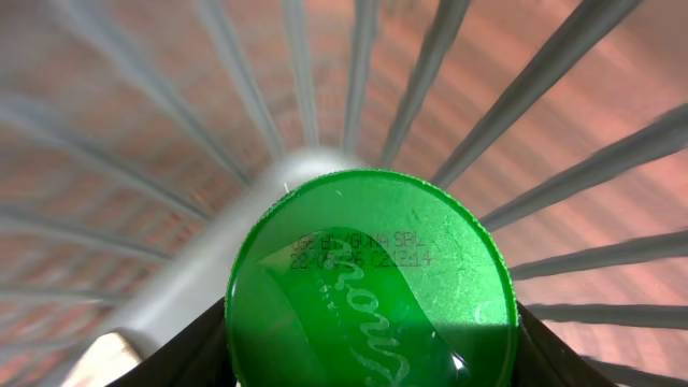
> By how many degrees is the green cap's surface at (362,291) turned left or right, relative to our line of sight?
3 degrees right
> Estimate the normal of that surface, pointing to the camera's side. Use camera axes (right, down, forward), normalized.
(0.01, -0.24, -0.97)
